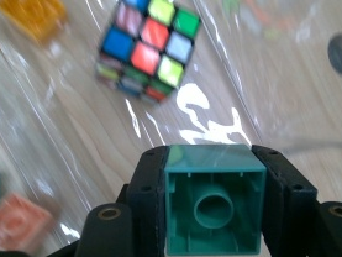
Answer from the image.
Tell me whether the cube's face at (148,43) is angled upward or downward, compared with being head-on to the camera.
up
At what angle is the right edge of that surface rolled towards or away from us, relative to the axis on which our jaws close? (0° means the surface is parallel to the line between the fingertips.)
away by 18°
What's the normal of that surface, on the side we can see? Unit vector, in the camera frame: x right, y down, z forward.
[0.26, -0.10, -0.96]
